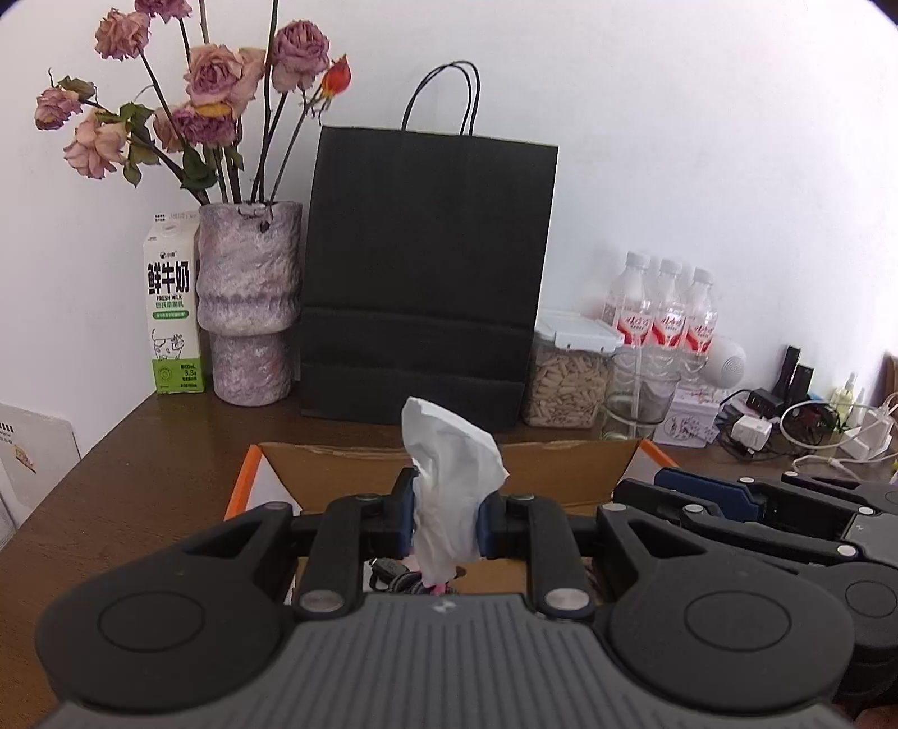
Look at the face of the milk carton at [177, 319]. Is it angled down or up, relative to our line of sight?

Down

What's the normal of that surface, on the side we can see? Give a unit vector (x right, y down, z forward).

[0.32, 0.34, -0.88]

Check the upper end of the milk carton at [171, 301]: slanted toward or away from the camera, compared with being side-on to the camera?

Toward

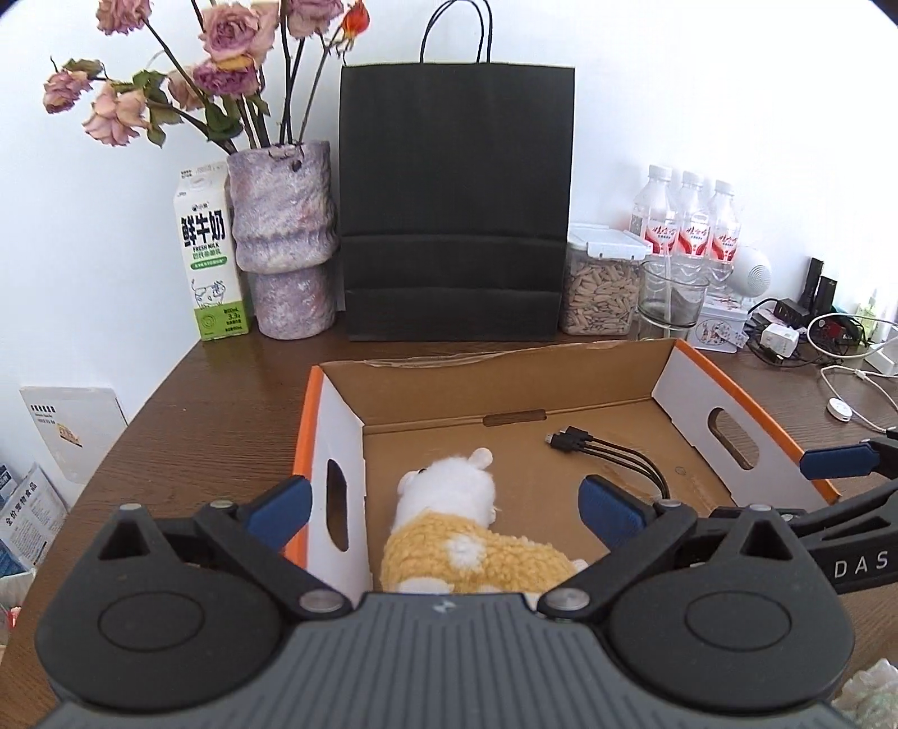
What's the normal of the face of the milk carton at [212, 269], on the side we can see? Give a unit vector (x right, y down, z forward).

[0.28, 0.47, -0.84]

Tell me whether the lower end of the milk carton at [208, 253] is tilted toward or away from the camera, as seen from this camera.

Away

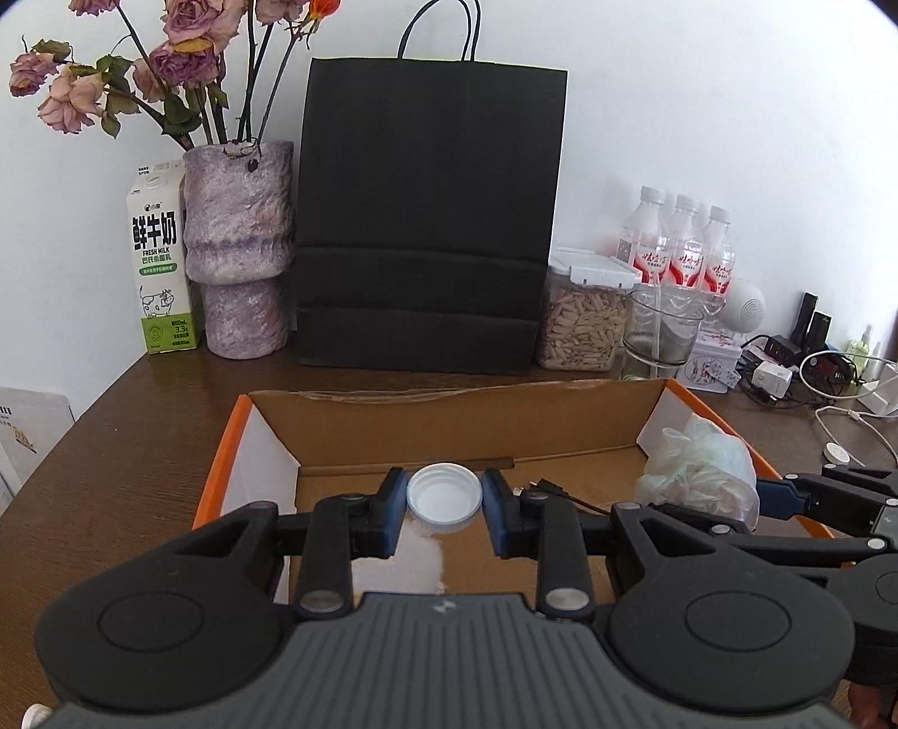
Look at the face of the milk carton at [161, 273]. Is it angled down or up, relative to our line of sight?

Down

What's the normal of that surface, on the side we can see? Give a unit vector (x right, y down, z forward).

[0.32, 0.42, -0.85]

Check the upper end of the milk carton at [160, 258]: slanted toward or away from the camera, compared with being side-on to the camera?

Toward

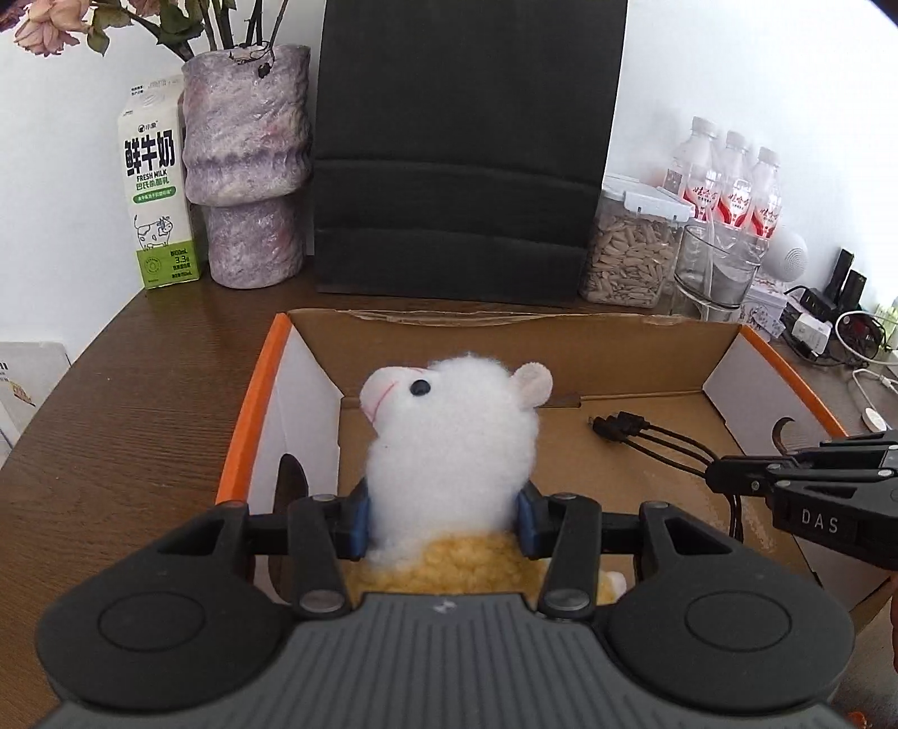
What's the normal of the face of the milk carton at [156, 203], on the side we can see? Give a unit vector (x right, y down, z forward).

[0.31, 0.57, -0.76]

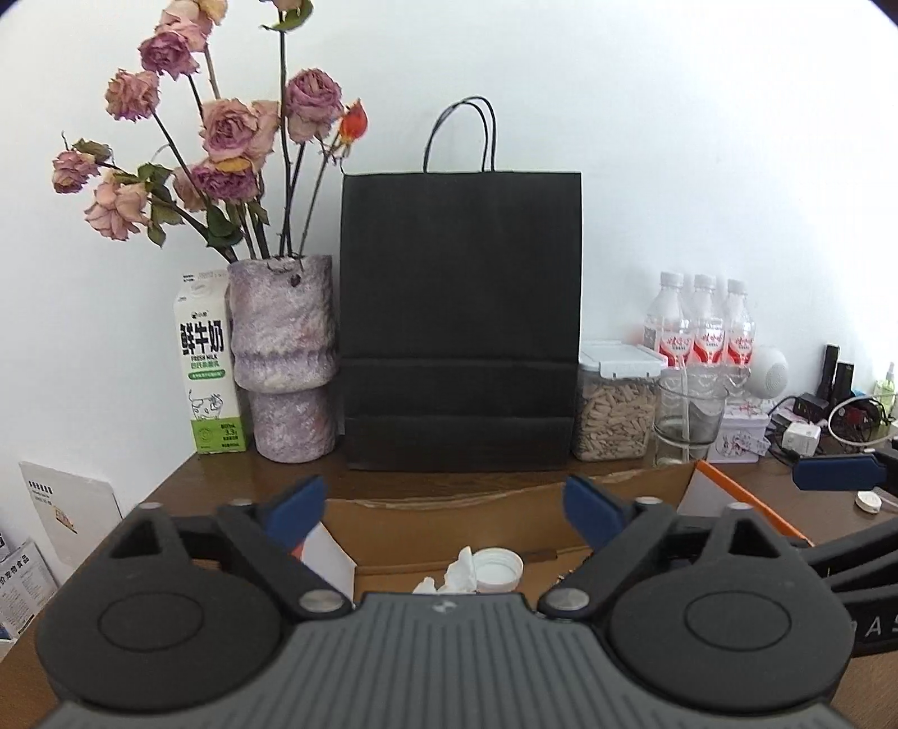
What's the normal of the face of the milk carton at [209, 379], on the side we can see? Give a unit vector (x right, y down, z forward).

[0.25, 0.22, -0.94]

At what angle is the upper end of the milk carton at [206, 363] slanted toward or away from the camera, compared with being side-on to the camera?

10 deg toward

